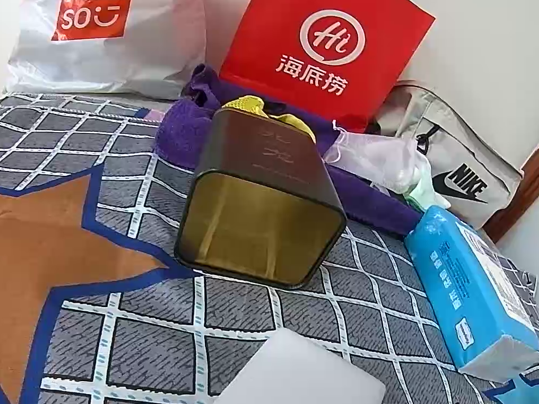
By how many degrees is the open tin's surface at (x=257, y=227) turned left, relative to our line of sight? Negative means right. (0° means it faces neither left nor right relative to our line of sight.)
-2
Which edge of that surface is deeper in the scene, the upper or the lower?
lower
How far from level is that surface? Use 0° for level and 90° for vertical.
90 degrees
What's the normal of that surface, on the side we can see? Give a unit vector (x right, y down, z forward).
[0.05, 0.53, -0.85]
